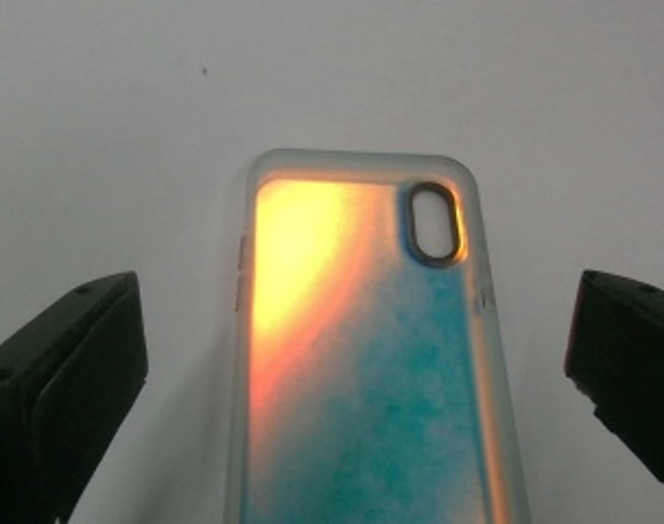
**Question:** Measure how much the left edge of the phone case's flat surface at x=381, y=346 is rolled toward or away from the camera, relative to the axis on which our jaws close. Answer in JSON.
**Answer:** {"direction": "toward", "degrees": 5}

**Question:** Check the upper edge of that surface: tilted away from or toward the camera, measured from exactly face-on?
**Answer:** away

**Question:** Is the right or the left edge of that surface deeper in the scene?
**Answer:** right

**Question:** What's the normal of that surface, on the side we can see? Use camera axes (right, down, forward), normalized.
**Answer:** (0.14, -0.39, -0.91)

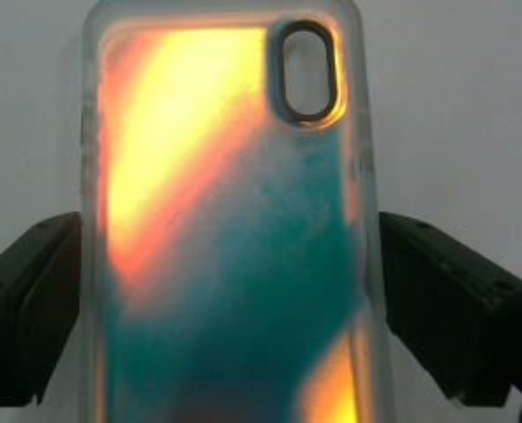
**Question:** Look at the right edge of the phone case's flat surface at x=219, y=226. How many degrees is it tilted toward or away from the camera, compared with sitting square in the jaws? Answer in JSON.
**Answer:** {"direction": "none", "degrees": 0}

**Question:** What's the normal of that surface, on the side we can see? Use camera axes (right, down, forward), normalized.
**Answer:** (0.19, -0.13, -0.97)

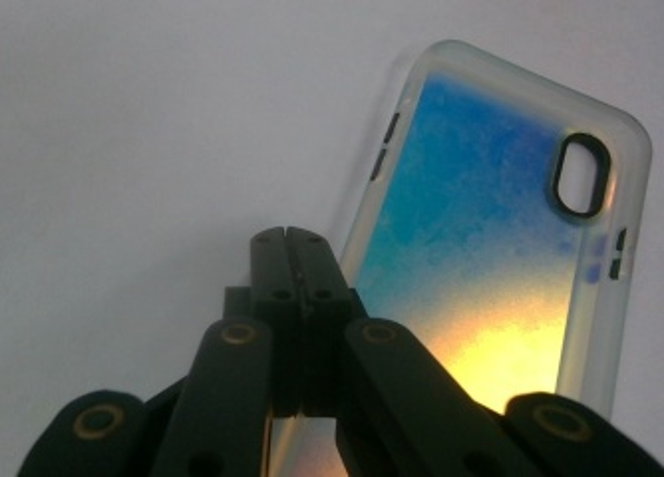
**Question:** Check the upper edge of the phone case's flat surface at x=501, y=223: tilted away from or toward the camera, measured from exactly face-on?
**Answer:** away

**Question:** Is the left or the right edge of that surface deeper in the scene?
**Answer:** right

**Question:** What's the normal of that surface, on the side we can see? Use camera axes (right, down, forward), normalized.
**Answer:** (0.34, -0.24, -0.91)

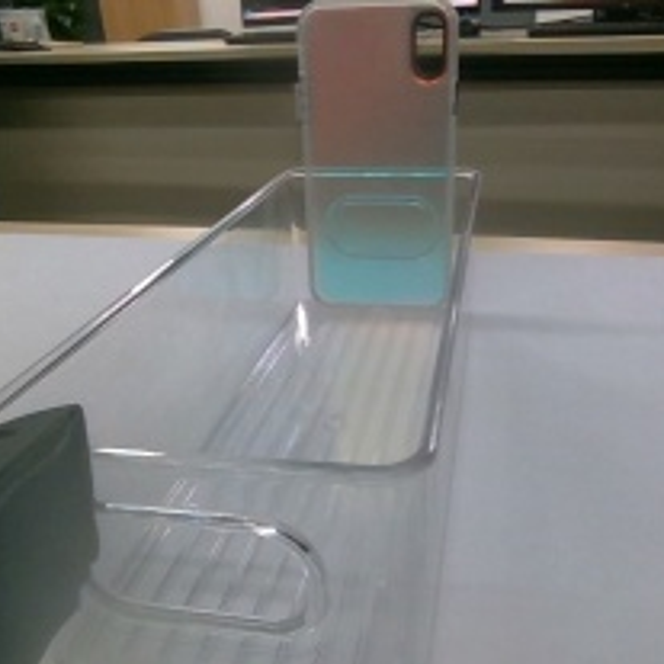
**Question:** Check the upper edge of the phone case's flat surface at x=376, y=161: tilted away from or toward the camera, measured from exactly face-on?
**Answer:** toward

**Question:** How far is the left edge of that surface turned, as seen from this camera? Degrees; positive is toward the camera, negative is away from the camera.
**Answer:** -7

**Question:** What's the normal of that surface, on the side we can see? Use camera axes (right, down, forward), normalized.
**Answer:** (-0.18, 0.40, -0.90)

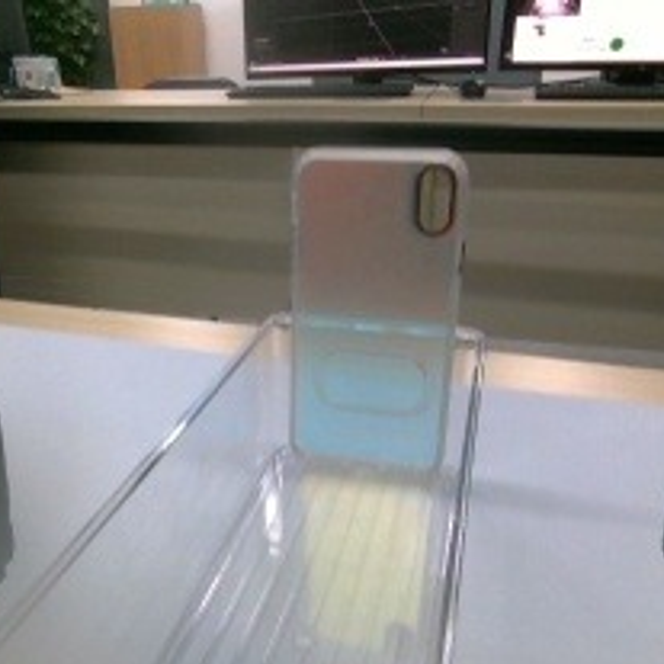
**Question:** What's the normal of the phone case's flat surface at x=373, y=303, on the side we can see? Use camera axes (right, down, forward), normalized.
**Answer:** (-0.19, 0.36, -0.92)

